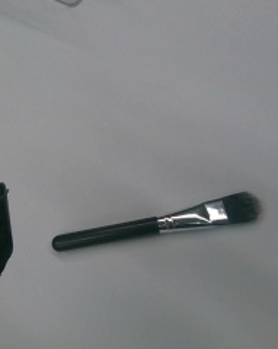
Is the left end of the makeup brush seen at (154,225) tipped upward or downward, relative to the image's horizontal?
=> Down.
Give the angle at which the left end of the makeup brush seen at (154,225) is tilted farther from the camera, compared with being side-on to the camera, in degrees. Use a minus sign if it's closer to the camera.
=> 2
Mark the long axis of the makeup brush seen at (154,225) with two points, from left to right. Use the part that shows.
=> (52,244) and (260,205)
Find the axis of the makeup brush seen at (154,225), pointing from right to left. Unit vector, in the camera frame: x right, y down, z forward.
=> [-0.98, 0.20, 0.04]
